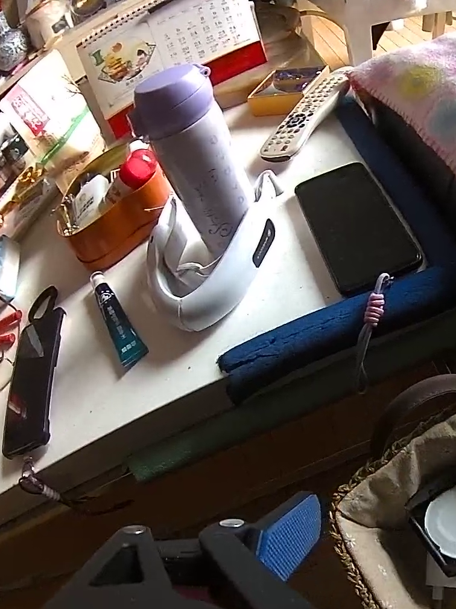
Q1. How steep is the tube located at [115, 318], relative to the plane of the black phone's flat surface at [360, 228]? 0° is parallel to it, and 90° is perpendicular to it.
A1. 5 degrees.

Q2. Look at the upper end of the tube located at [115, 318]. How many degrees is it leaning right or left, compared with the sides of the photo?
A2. 25 degrees left.

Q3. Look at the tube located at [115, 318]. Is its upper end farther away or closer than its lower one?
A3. Farther away.

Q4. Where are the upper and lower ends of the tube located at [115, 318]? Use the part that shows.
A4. [94, 272] and [137, 363]

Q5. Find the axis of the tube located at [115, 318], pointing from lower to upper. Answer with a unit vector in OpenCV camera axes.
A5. x=-0.48, y=-0.60, z=0.63

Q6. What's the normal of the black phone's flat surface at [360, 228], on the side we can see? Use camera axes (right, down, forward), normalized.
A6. x=-0.40, y=-0.57, z=-0.72

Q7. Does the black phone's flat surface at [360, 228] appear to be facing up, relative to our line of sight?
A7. Yes.

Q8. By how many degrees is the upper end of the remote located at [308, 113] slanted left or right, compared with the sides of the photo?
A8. 38 degrees right.

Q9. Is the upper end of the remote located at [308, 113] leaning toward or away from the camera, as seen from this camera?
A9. Away from the camera.

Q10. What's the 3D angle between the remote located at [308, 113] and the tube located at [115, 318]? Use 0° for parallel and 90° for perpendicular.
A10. 61 degrees.

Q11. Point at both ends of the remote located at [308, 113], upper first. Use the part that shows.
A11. [348, 64] and [270, 164]

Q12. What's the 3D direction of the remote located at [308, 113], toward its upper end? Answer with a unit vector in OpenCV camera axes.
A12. x=0.43, y=-0.86, z=0.27

